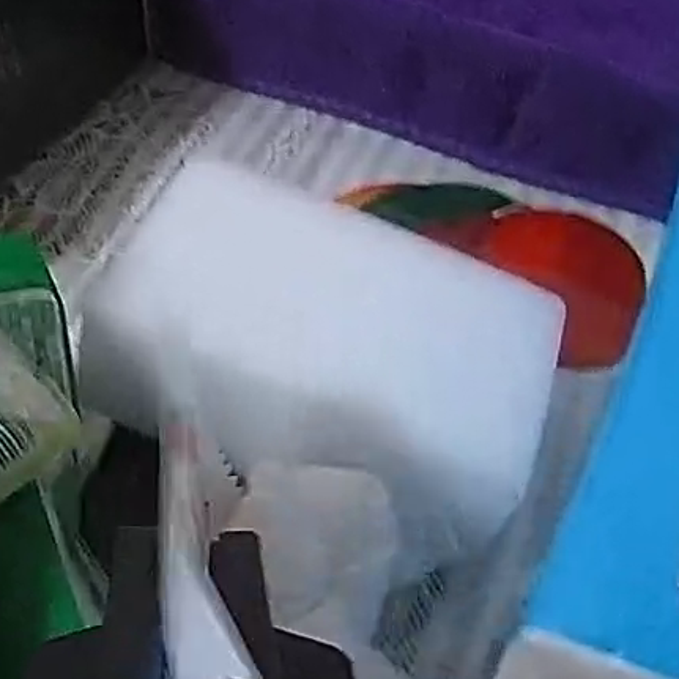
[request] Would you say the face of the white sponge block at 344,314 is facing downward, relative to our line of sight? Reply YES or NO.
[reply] NO
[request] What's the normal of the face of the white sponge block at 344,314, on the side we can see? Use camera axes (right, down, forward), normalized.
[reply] [0.12, -0.67, -0.74]
